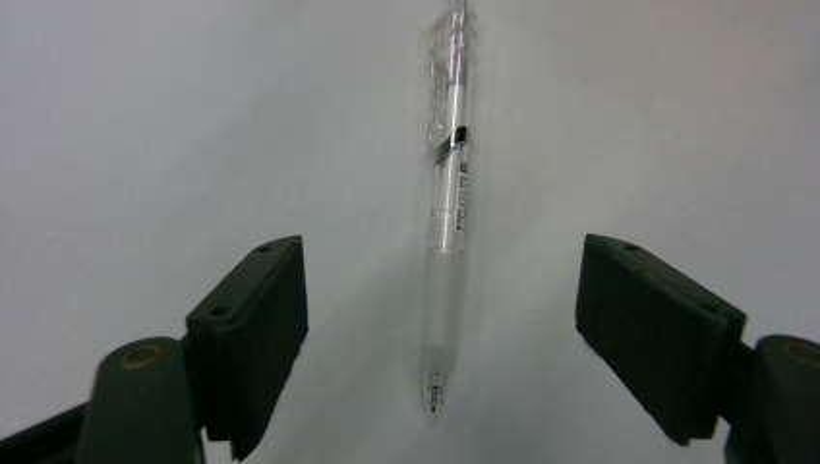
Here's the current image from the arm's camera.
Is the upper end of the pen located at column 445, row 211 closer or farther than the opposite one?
Farther.
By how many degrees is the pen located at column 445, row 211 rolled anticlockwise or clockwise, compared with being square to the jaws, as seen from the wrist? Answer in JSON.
{"direction": "clockwise", "degrees": 3}
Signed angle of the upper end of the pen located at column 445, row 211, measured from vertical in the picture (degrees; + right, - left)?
2
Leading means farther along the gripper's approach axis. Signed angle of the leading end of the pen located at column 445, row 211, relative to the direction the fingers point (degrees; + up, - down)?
65
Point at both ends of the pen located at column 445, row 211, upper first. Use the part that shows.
column 453, row 0 and column 437, row 413
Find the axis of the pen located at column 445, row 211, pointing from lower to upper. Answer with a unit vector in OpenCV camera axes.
x=0.05, y=-0.99, z=0.13
